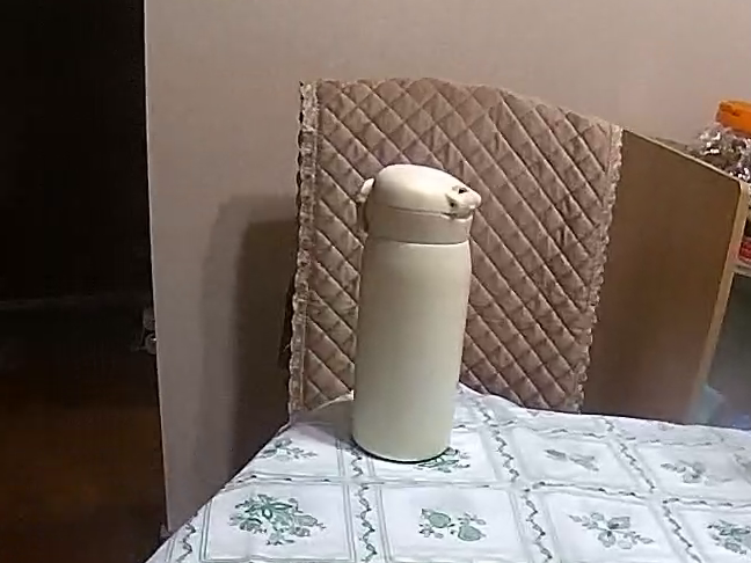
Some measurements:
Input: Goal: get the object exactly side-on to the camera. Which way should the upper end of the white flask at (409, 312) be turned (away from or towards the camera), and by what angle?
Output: Turn it away from the camera by 19 deg.
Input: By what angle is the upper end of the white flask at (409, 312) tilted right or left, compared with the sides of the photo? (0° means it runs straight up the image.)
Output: Right by 5 deg.
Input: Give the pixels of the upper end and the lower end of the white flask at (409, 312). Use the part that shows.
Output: (421, 166) and (395, 460)
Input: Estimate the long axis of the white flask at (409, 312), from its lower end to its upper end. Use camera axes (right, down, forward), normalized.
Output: [0.07, -0.95, -0.29]
